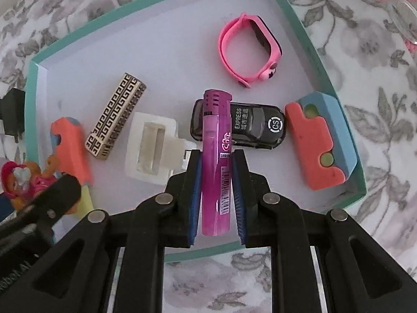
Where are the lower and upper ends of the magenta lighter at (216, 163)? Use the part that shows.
(215, 235) and (216, 89)

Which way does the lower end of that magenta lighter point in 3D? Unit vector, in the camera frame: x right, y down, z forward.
(-0.01, 1.00, 0.07)

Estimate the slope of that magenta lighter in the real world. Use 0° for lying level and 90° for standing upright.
6°

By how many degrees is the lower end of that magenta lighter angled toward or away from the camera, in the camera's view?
6° away

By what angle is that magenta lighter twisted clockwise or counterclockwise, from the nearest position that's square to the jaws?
0°

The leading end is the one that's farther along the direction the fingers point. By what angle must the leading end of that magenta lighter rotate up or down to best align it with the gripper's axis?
Turn it 64° down

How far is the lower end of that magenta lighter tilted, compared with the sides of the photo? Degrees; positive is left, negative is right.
0

